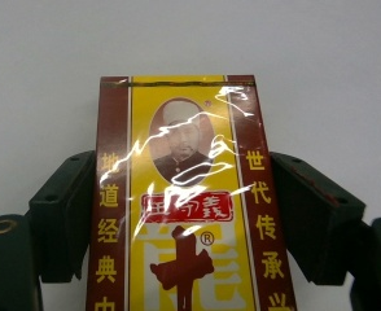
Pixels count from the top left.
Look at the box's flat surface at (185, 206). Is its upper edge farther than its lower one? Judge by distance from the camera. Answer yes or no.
yes
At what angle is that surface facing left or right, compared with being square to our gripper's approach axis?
0 degrees
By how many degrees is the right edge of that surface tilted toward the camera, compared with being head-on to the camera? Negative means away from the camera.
-6
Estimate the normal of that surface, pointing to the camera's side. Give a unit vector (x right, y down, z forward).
(0.11, -0.41, -0.90)
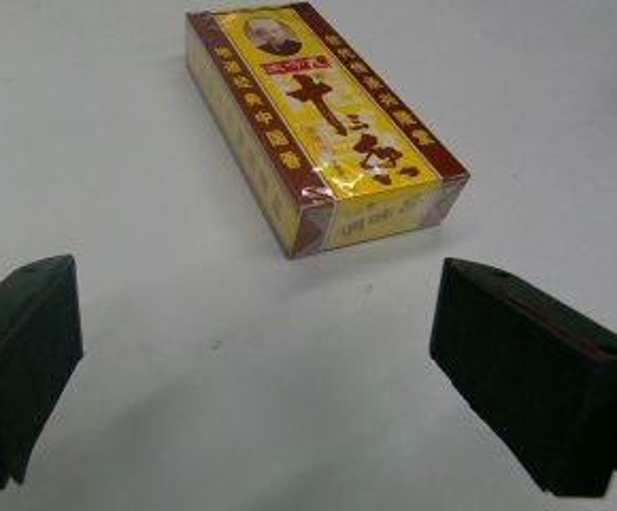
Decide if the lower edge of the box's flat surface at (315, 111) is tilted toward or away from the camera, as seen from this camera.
toward
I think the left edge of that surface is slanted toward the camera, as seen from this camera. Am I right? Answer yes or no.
yes
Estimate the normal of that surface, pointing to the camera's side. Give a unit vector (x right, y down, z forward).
(0.21, -0.60, -0.77)
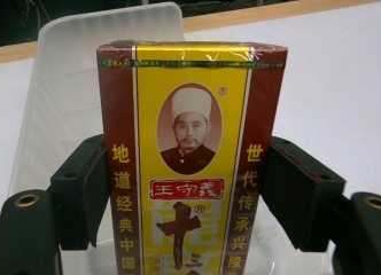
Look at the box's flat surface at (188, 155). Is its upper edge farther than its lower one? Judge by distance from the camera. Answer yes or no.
no
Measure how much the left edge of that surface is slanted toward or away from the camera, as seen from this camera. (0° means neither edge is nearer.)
toward by 8 degrees
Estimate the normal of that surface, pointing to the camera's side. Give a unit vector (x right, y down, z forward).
(0.13, 0.35, -0.93)
